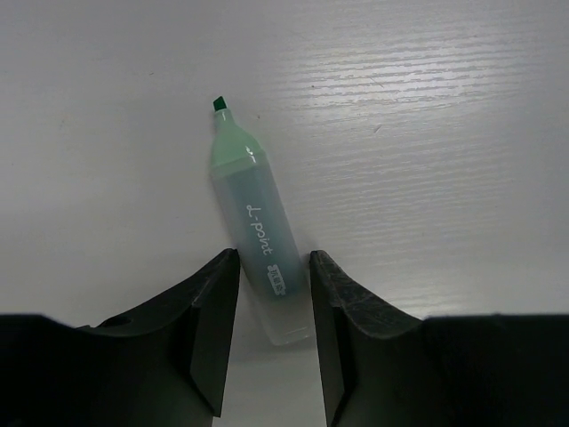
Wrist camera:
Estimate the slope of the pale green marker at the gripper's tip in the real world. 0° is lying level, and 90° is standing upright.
3 degrees
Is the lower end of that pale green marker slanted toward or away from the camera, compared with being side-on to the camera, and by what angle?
Toward the camera by 1 degree
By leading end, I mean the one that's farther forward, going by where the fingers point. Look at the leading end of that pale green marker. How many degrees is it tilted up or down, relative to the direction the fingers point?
Up by 40 degrees
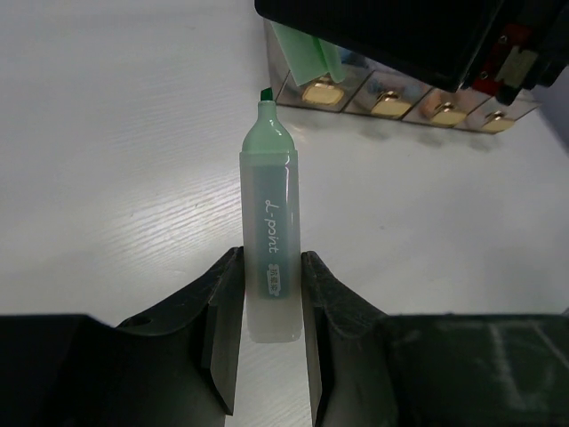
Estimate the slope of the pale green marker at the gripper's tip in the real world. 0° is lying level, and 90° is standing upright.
22 degrees
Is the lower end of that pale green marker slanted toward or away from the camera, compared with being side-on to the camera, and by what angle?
Away from the camera by 2 degrees
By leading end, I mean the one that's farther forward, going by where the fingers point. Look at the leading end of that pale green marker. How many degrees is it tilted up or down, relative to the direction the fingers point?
Up by 42 degrees
